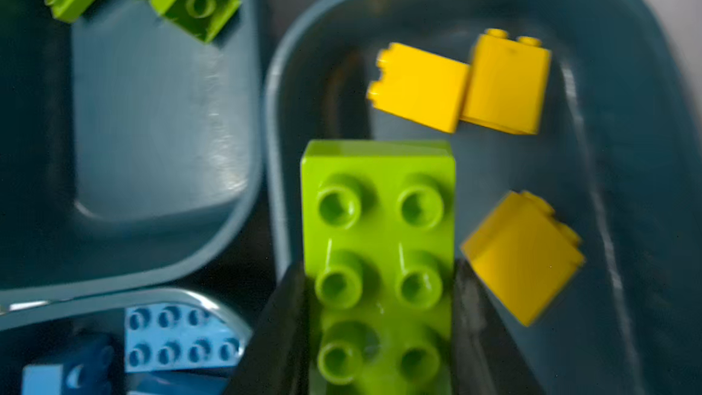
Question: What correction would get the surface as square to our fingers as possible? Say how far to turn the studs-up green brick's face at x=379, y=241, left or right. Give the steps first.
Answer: Normal (right, down, forward): (-0.03, 0.31, -0.95)
Fingers: (0.03, -0.71, 0.70)
Result: turn it 1 degree left

